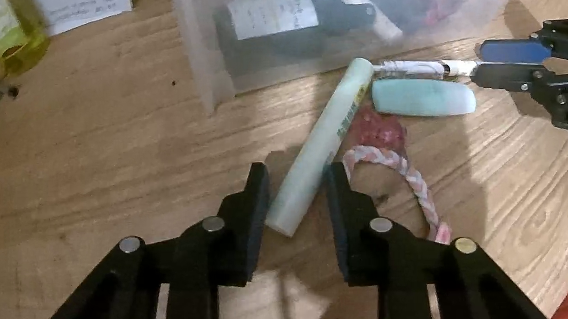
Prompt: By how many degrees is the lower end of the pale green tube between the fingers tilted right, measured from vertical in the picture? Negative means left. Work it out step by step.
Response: Ends: lower (274,229); upper (365,59)
Result: -28

